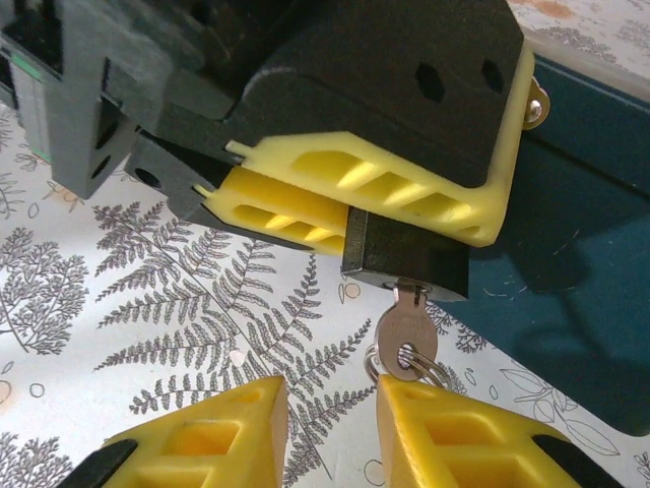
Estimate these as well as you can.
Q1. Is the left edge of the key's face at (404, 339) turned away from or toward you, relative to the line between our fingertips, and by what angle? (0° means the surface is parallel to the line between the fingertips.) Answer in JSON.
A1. {"direction": "toward", "degrees": 23}

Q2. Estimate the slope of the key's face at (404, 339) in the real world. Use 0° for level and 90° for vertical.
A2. 35 degrees

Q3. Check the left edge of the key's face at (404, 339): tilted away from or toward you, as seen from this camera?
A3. Toward

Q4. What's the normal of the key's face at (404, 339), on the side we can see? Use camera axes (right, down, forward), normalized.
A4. x=0.38, y=-0.04, z=-0.92

